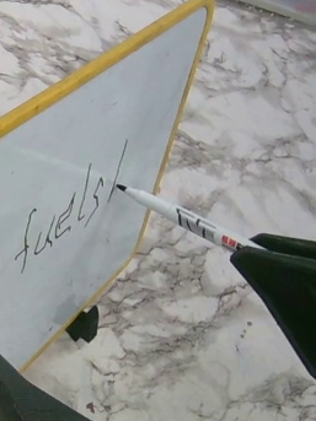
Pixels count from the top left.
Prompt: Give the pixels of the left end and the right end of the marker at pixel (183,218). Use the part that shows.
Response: (116,184) and (257,254)

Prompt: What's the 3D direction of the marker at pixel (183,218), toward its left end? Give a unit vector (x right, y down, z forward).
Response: [-0.84, -0.48, 0.25]

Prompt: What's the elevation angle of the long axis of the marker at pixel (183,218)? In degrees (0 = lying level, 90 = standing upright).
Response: 34 degrees

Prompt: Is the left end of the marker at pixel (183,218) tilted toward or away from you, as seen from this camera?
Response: Away from me

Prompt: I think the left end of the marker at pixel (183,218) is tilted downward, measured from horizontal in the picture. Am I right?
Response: No

